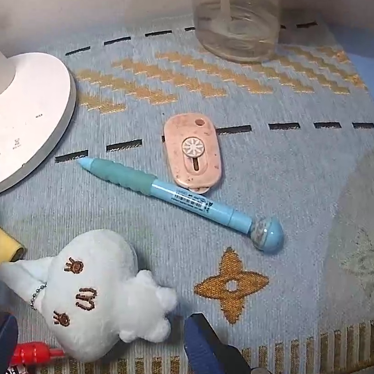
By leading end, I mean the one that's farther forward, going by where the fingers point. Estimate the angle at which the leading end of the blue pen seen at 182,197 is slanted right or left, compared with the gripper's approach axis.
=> left by 59°
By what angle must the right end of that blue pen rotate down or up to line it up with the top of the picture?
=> turn it up by 22°
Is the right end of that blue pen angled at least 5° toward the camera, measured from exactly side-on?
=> yes
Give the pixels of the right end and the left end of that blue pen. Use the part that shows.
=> 283,242 and 78,160
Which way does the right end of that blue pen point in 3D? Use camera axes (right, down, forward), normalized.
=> (0.92, 0.34, -0.21)
